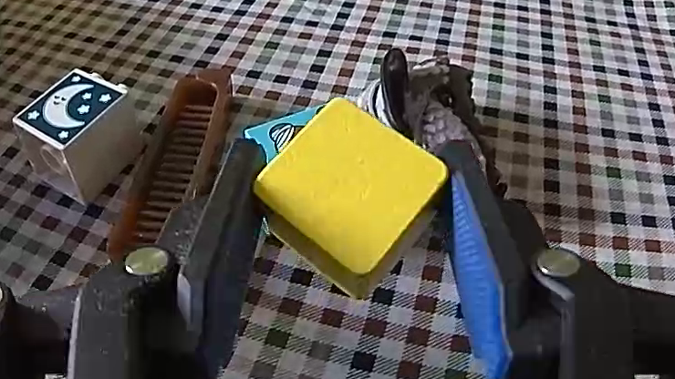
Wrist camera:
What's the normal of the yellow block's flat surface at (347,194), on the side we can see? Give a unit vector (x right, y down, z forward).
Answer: [-0.04, -0.36, -0.93]
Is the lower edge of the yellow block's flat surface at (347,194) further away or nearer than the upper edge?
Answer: Nearer
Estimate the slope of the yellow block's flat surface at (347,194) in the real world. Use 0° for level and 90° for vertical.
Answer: 18°
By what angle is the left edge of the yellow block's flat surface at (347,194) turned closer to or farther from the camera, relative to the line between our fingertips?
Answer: 1° farther
